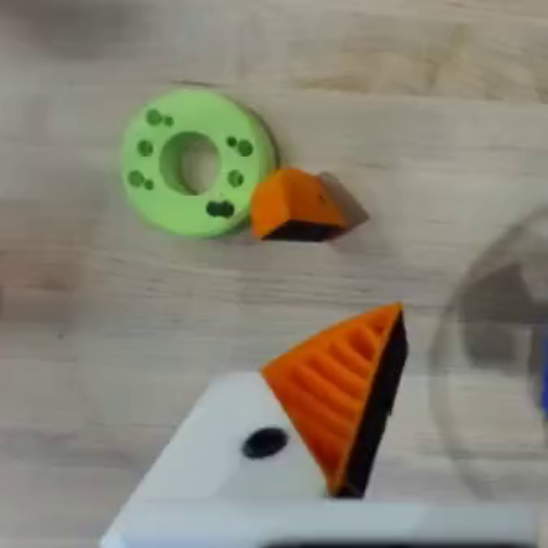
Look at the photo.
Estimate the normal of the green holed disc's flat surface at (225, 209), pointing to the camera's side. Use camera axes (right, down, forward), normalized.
(-0.39, 0.04, -0.92)
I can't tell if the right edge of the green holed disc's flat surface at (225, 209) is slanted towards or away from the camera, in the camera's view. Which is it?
Towards.
